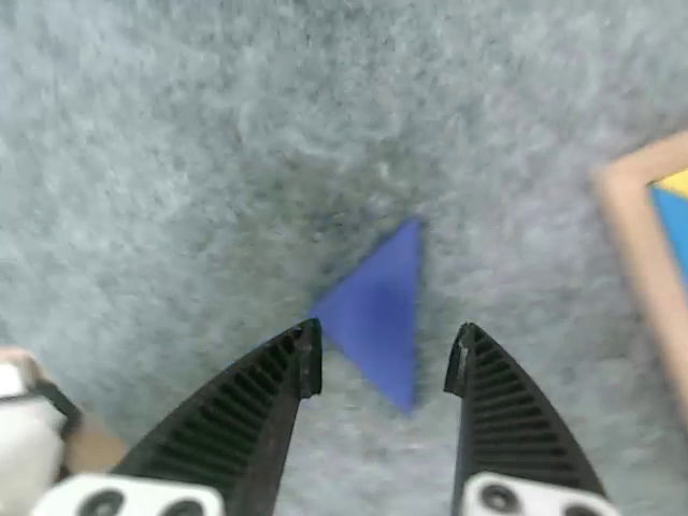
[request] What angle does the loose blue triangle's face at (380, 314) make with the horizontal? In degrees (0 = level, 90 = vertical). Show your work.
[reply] Normal (right, down, forward): [-0.14, 0.05, -0.99]
Up: [-0.08, 0.09, -0.99]
Result: 4°
